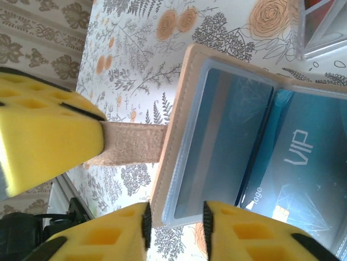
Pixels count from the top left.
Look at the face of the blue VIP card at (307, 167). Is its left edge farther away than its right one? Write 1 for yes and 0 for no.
1

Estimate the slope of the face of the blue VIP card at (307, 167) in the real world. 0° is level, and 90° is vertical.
4 deg

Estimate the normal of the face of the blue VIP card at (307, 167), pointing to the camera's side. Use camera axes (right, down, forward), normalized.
x=-0.77, y=-0.05, z=-0.64

